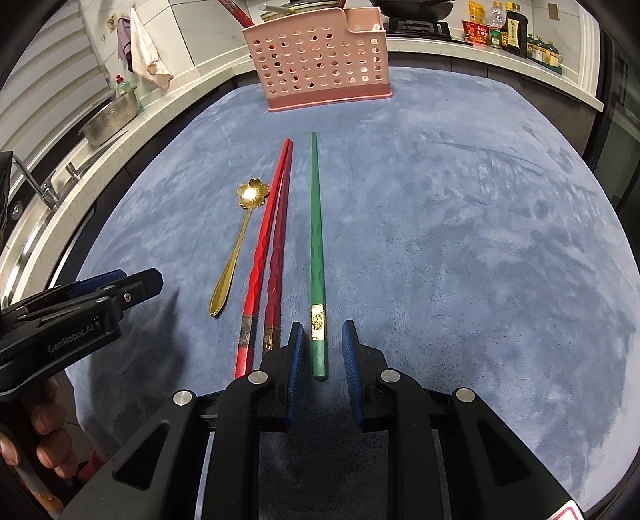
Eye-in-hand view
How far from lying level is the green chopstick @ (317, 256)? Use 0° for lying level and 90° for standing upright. 1 degree
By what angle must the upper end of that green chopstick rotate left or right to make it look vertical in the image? Turn it right by 2 degrees
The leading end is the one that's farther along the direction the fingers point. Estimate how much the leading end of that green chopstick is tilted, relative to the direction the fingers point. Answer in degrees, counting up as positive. 42
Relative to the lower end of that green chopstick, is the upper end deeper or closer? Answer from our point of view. Deeper
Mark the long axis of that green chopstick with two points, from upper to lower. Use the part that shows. (314, 132) and (320, 381)
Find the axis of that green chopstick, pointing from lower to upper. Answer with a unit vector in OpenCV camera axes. (-0.03, -0.81, 0.58)
